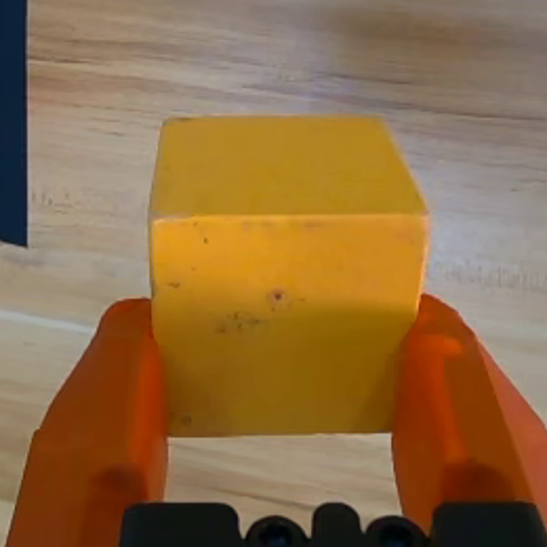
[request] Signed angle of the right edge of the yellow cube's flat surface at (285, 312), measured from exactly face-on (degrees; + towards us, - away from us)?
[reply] -4
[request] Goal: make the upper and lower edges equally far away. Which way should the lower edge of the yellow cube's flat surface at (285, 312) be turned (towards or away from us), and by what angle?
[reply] turn it towards us by 34 degrees
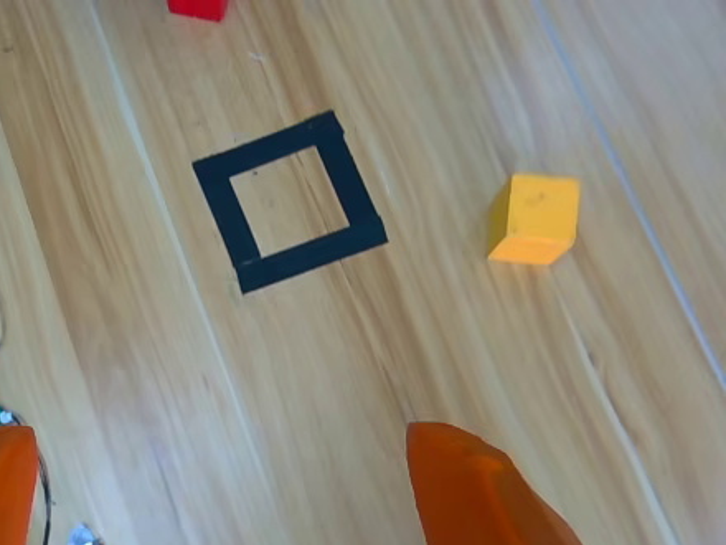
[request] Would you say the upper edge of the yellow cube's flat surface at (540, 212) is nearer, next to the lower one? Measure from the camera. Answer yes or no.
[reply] no
